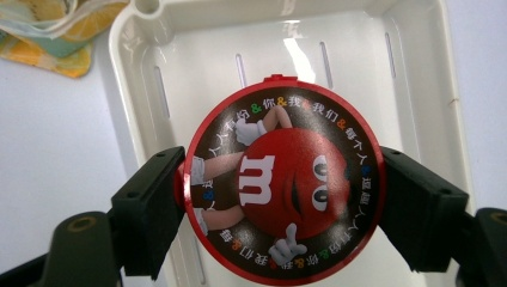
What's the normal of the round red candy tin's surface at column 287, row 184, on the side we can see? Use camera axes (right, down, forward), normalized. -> x=0.01, y=0.03, z=-1.00
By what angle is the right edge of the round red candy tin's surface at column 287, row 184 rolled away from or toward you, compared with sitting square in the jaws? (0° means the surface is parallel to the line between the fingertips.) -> 0 degrees.
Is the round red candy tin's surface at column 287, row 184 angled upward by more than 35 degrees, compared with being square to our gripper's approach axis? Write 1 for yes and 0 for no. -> 0
